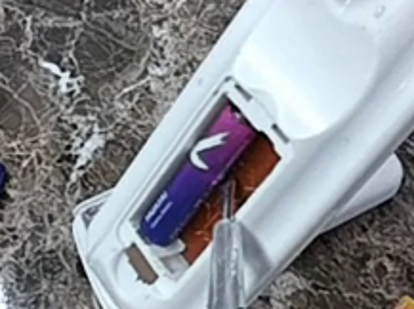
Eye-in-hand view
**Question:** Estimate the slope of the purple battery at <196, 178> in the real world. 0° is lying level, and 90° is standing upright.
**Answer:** 39°

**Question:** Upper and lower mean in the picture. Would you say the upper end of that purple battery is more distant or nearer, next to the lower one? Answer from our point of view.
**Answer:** nearer

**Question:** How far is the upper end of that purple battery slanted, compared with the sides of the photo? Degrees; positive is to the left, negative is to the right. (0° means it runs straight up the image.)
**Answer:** -37

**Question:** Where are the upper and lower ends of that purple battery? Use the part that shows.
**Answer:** <243, 116> and <149, 241>

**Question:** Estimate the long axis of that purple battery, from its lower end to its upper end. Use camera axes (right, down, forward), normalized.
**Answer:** x=0.56, y=-0.75, z=-0.35

